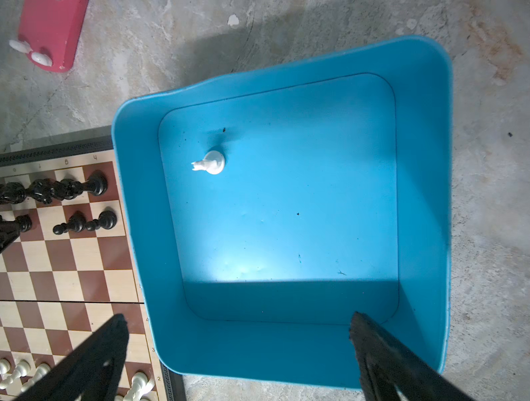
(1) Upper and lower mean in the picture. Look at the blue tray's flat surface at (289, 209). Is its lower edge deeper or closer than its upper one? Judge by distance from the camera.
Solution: deeper
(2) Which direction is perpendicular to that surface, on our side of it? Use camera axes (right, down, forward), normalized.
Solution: (-0.08, 0.19, -0.98)
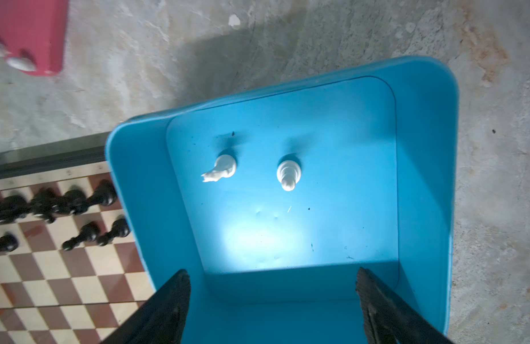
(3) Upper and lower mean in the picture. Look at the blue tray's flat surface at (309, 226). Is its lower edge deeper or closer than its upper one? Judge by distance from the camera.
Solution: deeper
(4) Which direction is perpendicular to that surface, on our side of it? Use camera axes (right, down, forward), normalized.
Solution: (-0.13, 0.27, -0.95)
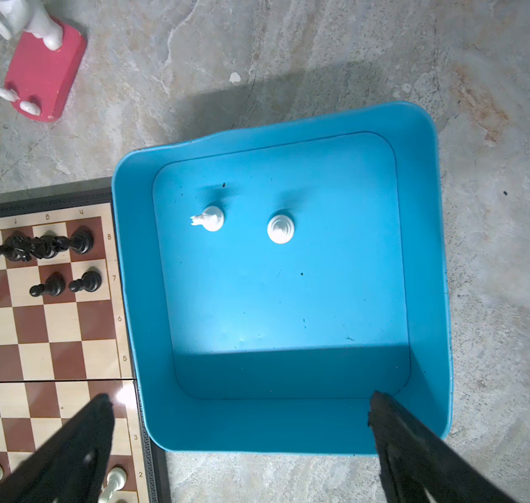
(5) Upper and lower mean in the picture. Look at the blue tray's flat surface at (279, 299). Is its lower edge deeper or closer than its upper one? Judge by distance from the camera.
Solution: deeper
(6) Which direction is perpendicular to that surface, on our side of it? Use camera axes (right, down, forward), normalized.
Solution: (-0.07, 0.10, -0.99)
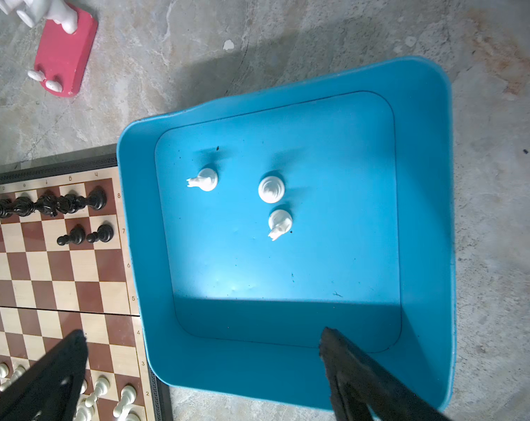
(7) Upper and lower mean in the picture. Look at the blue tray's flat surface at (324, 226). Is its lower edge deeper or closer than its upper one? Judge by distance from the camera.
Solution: deeper
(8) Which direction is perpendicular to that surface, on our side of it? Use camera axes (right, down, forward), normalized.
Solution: (-0.04, 0.15, -0.99)
